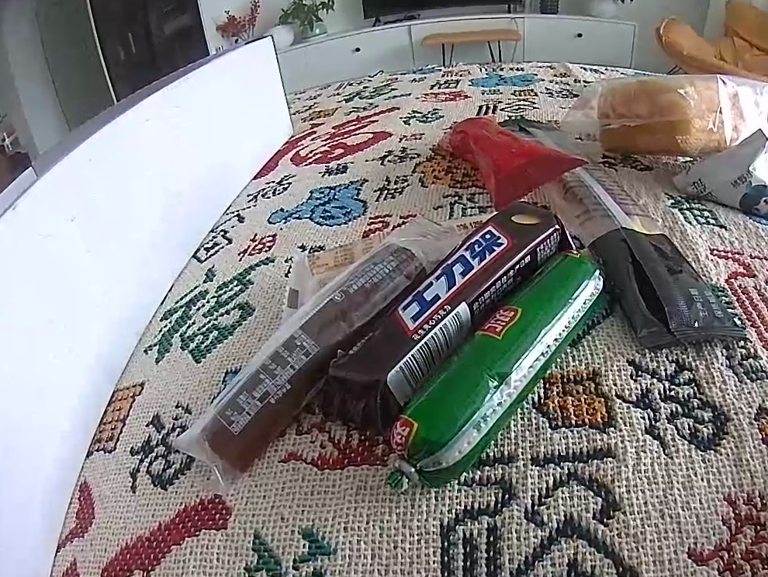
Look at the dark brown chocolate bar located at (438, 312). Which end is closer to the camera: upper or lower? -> lower
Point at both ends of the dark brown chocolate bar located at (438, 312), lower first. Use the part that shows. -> (339, 425) and (546, 206)
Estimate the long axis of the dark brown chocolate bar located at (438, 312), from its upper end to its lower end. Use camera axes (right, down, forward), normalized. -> [-0.66, 0.68, -0.33]
